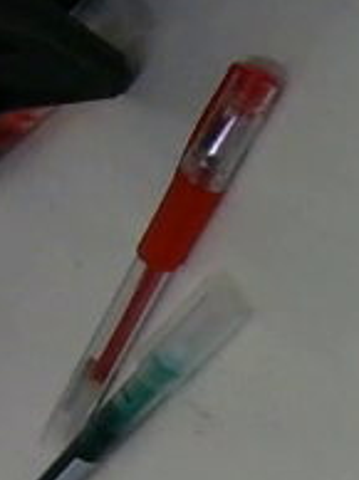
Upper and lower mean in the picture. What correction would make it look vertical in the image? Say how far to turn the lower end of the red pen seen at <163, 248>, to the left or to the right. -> turn it right by 29°
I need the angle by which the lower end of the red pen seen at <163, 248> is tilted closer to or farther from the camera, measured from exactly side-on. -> farther by 36°
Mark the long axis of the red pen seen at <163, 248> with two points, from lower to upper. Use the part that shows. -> <60, 438> and <266, 60>
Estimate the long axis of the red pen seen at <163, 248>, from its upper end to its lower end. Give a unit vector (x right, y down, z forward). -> [-0.40, 0.73, 0.56]
